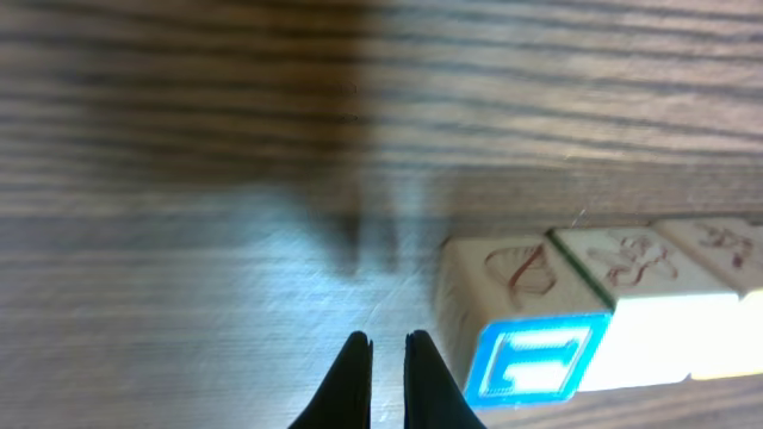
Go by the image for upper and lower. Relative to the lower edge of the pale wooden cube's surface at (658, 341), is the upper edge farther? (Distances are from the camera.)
No
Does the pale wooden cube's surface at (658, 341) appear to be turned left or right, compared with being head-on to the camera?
Right
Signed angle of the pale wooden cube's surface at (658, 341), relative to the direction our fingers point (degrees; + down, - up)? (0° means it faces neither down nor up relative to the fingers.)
3
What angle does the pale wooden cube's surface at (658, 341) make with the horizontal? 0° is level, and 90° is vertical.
3 degrees
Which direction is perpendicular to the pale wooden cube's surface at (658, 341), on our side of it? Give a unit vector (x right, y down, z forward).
[0.12, 0.47, -0.87]
